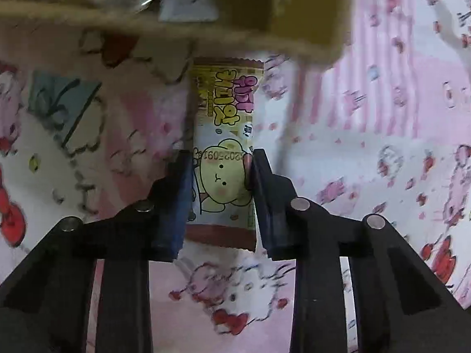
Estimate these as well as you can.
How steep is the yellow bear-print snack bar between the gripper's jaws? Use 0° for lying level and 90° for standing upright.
7 degrees.
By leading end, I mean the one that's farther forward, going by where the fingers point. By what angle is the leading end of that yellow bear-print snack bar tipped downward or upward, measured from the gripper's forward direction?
Upward by 63 degrees.
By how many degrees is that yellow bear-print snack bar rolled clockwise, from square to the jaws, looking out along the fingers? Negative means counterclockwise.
-1
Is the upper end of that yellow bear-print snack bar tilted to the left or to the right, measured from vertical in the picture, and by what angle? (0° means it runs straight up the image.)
0 degrees.
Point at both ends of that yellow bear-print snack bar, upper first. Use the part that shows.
<221, 58> and <223, 248>
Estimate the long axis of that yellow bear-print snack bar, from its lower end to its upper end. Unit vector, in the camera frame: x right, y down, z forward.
(-0.01, -0.99, -0.11)
